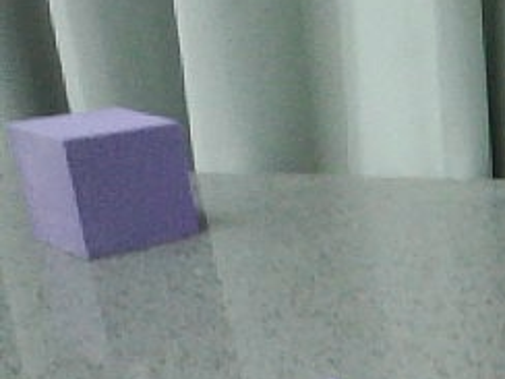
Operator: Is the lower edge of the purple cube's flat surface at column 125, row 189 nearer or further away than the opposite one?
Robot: Further away.
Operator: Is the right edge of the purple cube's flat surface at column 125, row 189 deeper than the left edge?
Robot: Yes.
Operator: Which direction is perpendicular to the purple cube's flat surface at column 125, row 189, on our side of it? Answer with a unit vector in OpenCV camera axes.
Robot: [0.56, 0.13, -0.82]
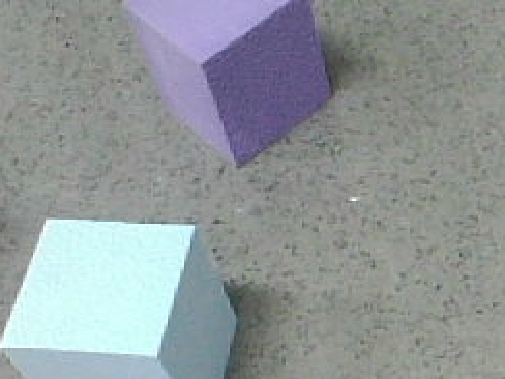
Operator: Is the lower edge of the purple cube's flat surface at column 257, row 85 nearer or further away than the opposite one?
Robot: Further away.
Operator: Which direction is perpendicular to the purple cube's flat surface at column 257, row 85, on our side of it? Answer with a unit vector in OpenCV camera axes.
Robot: [0.61, 0.46, -0.65]
